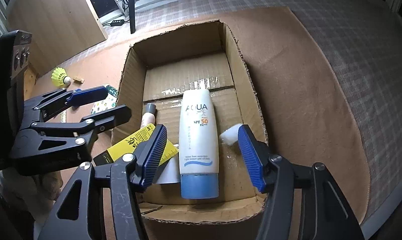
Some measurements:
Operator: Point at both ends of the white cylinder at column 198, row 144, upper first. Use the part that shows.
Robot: column 195, row 89 and column 202, row 198
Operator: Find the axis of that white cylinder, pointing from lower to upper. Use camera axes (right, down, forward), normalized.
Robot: [-0.06, -0.92, 0.39]
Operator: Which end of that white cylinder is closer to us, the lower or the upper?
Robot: Lower
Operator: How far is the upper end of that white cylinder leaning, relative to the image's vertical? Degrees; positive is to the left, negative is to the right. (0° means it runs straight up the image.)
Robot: 3
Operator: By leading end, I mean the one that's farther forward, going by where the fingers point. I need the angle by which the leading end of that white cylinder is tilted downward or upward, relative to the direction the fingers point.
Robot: 40 degrees up
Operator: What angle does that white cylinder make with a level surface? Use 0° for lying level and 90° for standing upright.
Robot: 3 degrees
